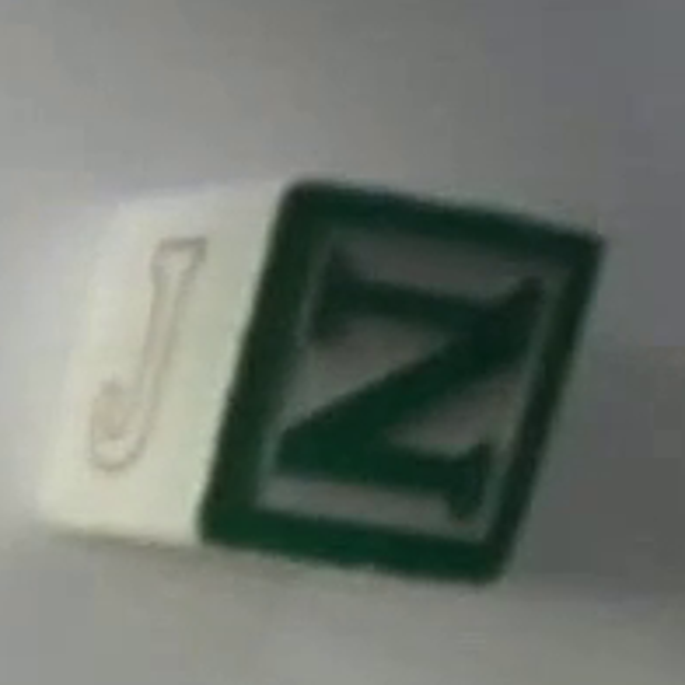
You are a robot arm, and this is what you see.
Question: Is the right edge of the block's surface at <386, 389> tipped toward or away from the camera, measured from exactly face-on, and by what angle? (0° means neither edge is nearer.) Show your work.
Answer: Normal (right, down, forward): x=0.50, y=0.05, z=-0.87
Result: Away from the camera by 31 degrees.

